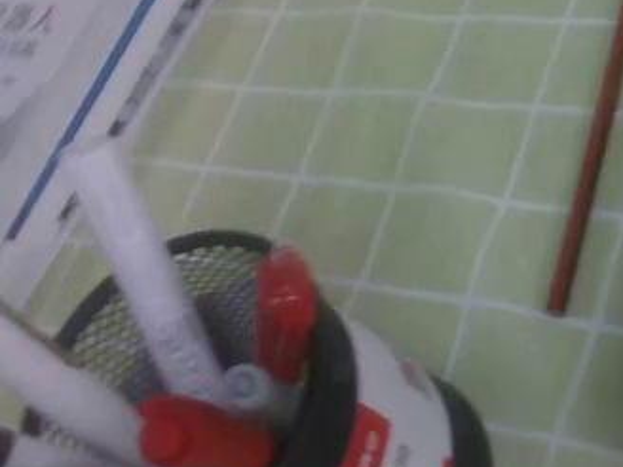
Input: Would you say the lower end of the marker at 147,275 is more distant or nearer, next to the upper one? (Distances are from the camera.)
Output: more distant
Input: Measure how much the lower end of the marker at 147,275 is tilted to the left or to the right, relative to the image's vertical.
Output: right by 25 degrees
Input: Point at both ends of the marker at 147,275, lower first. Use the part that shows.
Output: 208,407 and 84,140
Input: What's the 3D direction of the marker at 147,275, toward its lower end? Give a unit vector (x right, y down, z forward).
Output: [0.31, 0.85, 0.42]
